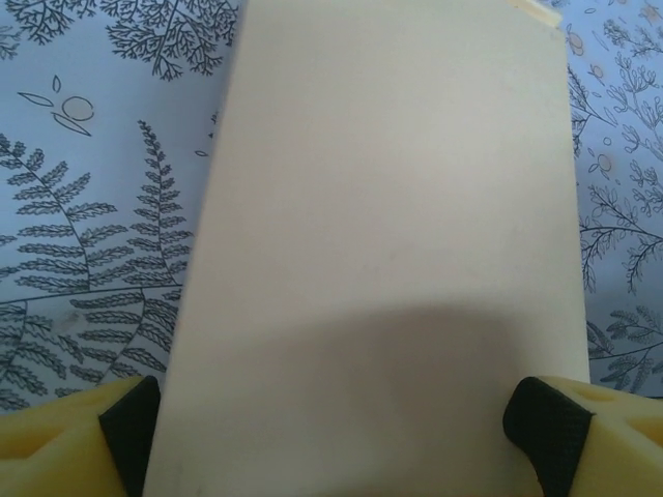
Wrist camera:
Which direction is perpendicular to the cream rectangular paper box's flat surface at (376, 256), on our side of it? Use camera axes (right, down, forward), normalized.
[0.31, -0.18, -0.93]

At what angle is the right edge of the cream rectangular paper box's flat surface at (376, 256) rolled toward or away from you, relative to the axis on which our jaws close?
away by 20°

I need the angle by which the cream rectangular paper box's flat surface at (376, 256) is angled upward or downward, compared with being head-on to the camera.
up by 10°

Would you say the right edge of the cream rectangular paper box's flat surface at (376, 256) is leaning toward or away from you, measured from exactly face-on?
away

